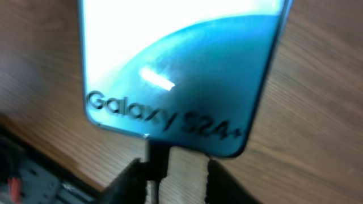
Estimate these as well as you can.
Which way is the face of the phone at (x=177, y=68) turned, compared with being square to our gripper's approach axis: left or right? left
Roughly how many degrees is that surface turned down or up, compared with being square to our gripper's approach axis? up by 8°
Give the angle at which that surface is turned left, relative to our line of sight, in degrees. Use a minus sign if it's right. 11
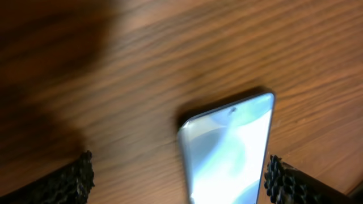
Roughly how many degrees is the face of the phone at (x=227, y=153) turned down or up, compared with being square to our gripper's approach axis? down by 1°
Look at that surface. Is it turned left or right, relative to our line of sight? right
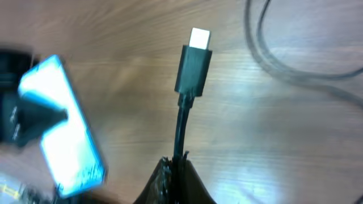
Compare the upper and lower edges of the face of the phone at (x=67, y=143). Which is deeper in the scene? lower
